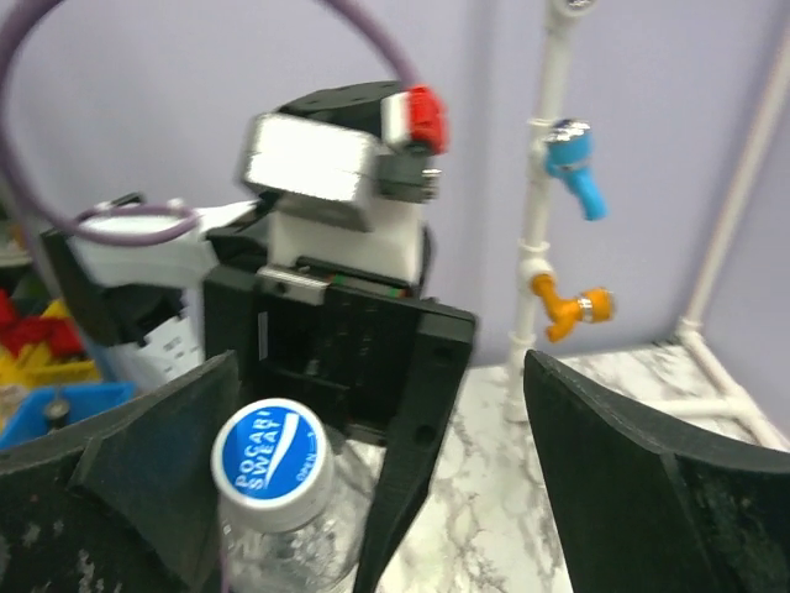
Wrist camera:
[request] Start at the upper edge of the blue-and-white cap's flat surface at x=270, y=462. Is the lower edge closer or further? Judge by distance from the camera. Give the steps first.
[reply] Normal (right, down, forward): [0.01, -0.52, -0.85]
Result: Closer.
